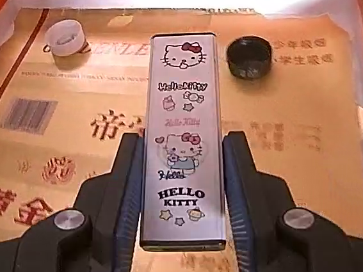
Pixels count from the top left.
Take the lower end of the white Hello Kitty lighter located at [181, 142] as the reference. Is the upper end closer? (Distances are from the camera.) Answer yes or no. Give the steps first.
Ends: upper [179, 32]; lower [183, 252]
Axis, lower to upper (right, down, forward): x=-0.01, y=-0.91, z=0.41
Result: no
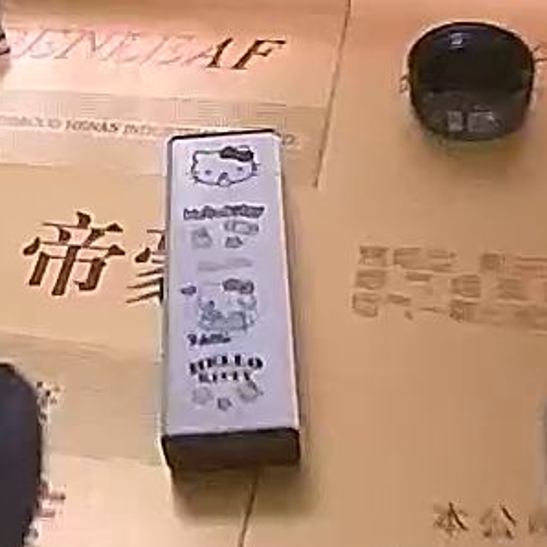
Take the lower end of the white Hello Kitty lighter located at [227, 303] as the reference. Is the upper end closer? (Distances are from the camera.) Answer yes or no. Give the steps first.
Ends: upper [226, 131]; lower [230, 474]
Axis, lower to upper (right, down, forward): x=-0.03, y=-0.78, z=0.63
Result: no
